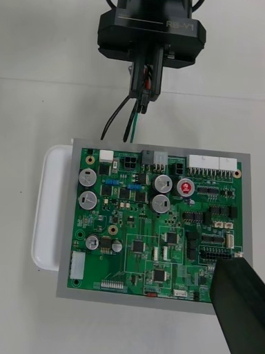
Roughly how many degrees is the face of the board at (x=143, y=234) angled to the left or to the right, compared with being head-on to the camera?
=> 8° right
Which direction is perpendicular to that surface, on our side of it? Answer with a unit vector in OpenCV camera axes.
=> (0.10, -0.04, -0.99)
